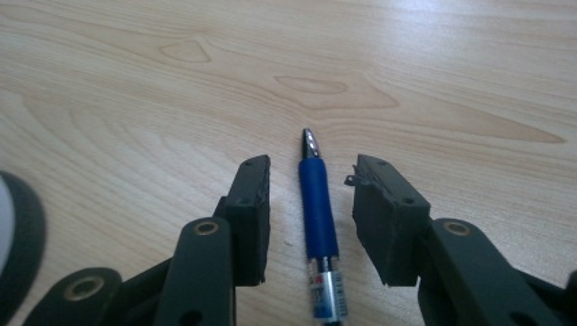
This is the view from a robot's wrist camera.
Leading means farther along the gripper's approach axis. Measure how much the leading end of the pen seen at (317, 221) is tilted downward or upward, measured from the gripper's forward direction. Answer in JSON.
{"direction": "up", "degrees": 47}
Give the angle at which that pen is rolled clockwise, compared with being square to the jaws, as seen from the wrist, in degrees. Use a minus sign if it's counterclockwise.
-6
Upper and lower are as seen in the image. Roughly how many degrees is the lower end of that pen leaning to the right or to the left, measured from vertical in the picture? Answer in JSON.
{"direction": "right", "degrees": 6}
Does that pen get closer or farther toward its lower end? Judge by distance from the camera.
Closer
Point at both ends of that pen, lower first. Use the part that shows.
(329, 325) and (307, 128)
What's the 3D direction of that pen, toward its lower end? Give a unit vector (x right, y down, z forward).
(0.07, 0.90, -0.43)
